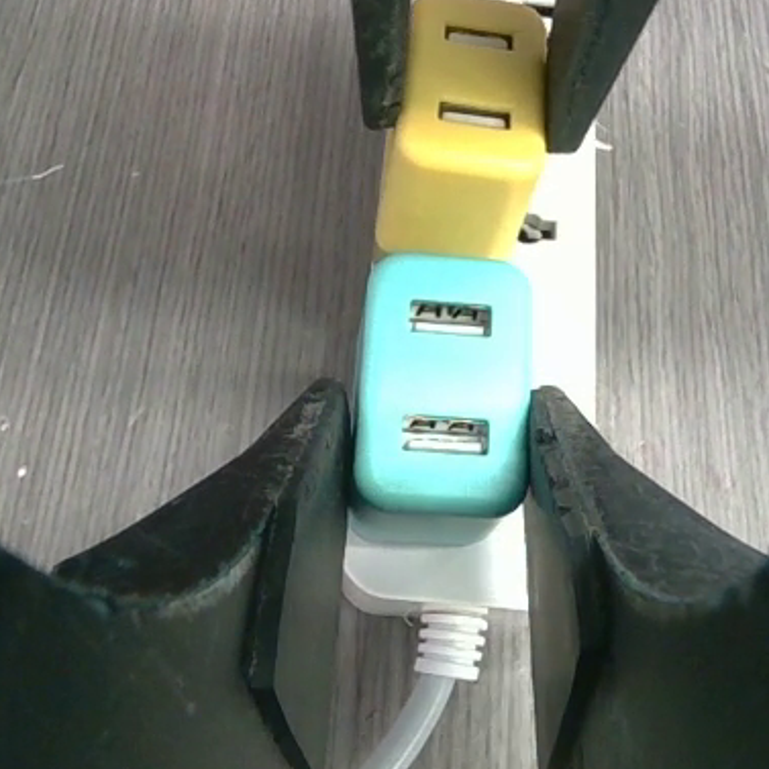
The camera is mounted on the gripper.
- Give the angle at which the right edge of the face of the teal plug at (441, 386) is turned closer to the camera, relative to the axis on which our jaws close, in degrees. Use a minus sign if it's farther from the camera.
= -6
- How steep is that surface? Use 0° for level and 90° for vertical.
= 6 deg
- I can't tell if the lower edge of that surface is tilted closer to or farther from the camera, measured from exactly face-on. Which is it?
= closer
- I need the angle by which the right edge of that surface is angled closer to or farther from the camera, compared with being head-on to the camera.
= farther by 6 deg
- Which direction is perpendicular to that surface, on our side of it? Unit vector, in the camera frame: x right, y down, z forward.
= (0.04, -0.21, -0.98)
